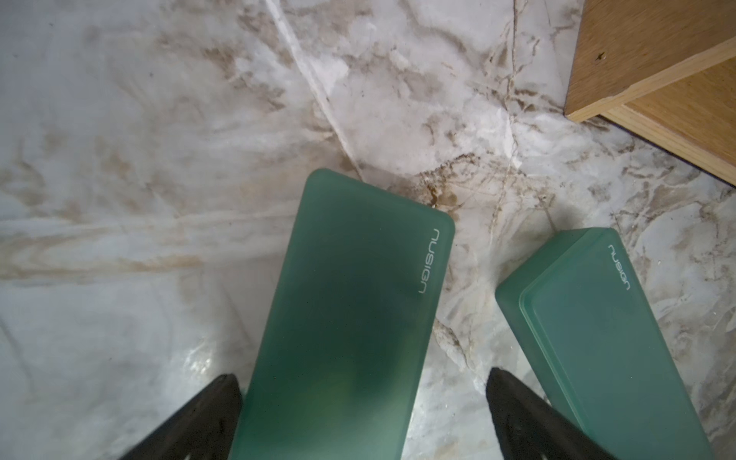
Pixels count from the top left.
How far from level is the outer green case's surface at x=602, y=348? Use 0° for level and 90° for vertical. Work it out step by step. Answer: Normal (right, down, forward): x=0.25, y=-0.04, z=-0.97
Up: x=0.27, y=-0.03, z=-0.96
Result: 1 degree
